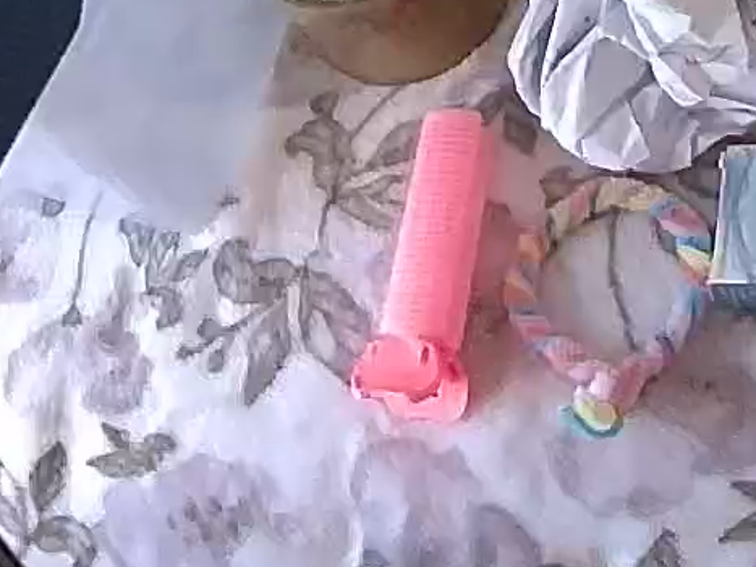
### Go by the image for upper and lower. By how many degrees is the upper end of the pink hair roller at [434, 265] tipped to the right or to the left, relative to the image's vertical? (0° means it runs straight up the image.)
11° right

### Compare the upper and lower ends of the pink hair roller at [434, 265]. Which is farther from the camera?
upper

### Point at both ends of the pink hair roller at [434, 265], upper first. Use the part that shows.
[464, 108] and [403, 419]

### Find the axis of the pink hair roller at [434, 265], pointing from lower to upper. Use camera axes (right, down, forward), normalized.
x=0.21, y=-0.96, z=0.21

